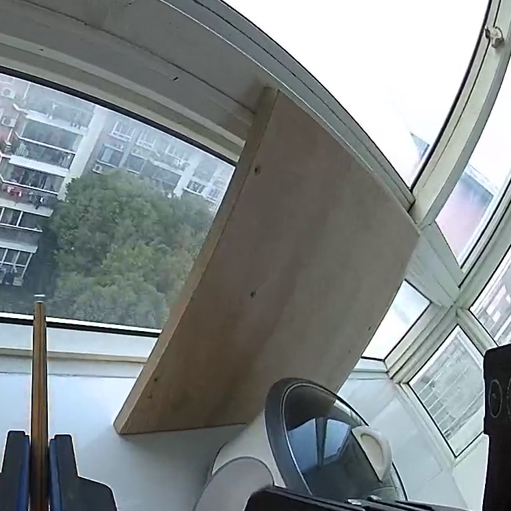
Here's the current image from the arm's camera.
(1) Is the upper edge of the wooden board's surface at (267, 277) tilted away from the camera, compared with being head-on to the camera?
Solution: No.
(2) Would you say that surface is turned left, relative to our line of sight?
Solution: No.
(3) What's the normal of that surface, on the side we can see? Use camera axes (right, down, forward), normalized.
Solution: [0.68, 0.43, -0.60]
